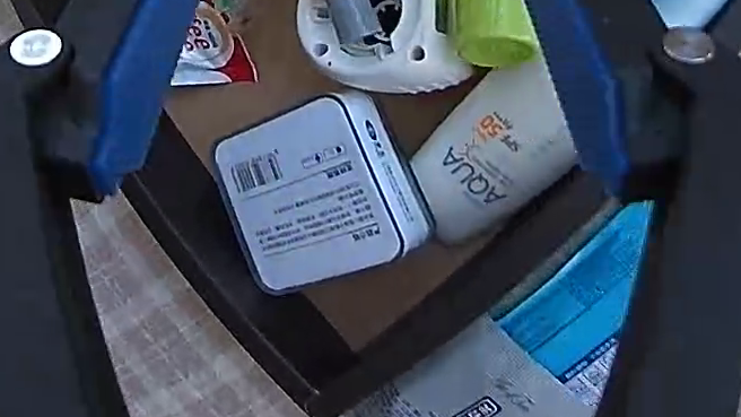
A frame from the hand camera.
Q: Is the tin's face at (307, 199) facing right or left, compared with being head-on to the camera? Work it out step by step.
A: Normal (right, down, forward): [-0.51, 0.22, -0.83]
Result: Left
